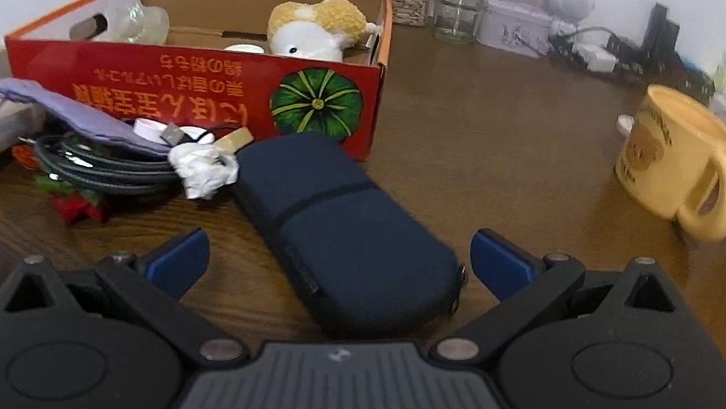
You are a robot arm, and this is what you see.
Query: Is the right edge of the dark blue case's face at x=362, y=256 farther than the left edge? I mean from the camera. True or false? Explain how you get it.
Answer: Normal (right, down, forward): x=0.13, y=-0.68, z=-0.72
Result: True.
